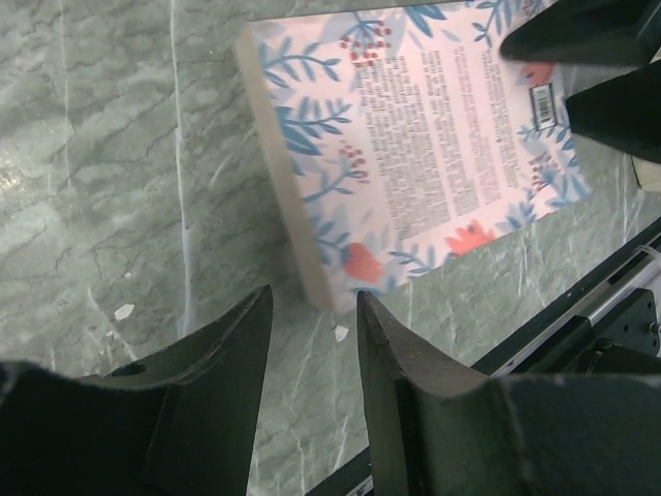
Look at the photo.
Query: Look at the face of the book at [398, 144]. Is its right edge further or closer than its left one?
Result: further
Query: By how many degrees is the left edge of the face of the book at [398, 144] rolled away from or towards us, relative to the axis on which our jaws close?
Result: towards us by 28°
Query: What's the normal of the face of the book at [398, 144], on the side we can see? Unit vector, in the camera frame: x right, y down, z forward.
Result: (0.47, 0.02, -0.88)
